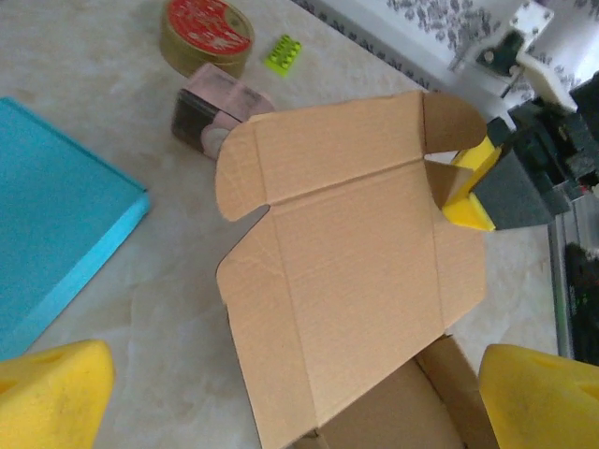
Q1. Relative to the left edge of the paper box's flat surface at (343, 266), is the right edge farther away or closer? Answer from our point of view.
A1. Farther away

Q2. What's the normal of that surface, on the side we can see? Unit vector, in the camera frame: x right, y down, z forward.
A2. (0.58, 0.07, -0.81)

